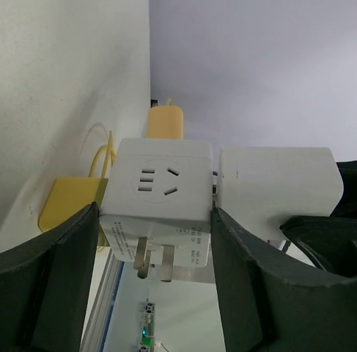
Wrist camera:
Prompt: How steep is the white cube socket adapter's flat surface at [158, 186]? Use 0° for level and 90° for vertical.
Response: 86°

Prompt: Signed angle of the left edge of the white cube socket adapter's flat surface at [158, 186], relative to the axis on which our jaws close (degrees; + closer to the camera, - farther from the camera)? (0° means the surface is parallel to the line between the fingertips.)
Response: 4

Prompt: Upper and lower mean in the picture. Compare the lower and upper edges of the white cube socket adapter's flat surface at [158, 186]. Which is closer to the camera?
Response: lower

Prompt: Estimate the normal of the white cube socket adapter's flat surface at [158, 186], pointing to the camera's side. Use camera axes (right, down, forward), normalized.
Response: (0.10, -0.58, -0.81)

